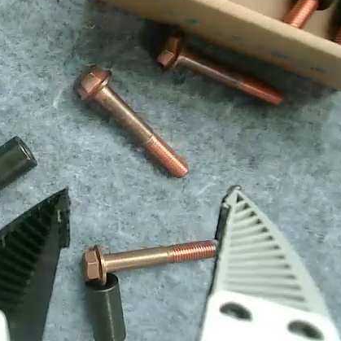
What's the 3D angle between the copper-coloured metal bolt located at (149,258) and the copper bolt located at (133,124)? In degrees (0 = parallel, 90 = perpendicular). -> 45 degrees
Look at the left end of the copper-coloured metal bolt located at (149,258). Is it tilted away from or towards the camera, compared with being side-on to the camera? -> towards
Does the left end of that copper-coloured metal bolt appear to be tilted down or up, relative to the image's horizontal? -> down
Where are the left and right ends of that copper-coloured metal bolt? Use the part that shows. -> (83,267) and (217,248)
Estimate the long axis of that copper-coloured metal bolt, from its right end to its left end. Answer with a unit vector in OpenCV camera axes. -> [-0.91, 0.10, -0.40]
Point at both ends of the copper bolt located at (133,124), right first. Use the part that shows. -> (185,174) and (82,74)
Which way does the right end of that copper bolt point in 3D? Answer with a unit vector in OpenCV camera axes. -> [0.62, 0.61, 0.49]
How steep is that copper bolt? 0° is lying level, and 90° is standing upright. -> 7 degrees
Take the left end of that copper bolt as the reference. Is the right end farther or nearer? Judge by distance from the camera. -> farther
